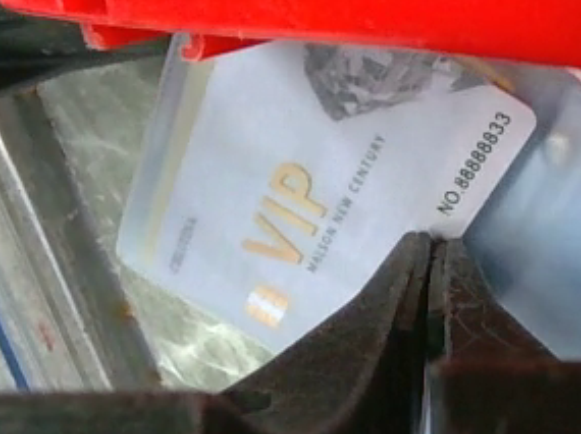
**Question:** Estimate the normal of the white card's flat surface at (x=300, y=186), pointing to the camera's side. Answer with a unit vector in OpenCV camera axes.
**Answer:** x=-0.55, y=0.44, z=-0.71

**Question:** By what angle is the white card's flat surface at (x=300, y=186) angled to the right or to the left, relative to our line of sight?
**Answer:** Left by 37°.

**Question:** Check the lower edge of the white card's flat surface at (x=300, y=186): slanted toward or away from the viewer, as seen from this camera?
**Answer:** Away.

